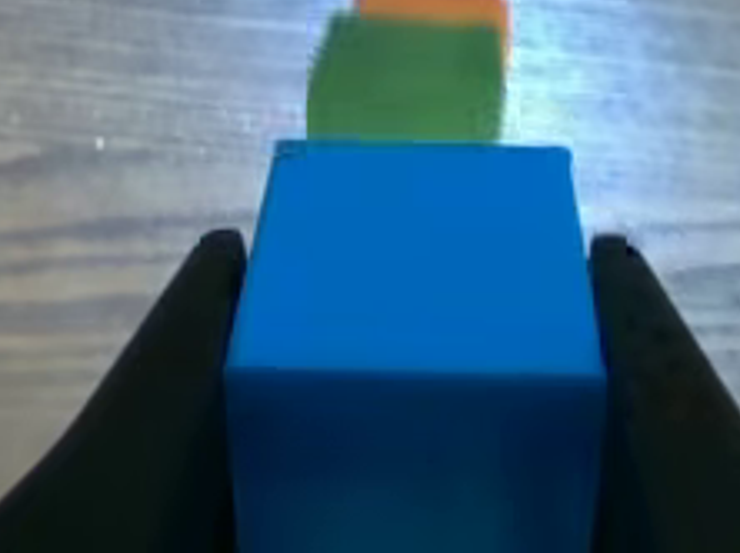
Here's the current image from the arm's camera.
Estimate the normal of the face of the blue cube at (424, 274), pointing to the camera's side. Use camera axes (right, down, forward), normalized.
[0.00, -0.68, -0.73]
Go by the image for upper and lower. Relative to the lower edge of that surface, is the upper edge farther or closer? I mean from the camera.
farther
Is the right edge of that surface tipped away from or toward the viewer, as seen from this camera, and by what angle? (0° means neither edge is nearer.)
away by 3°
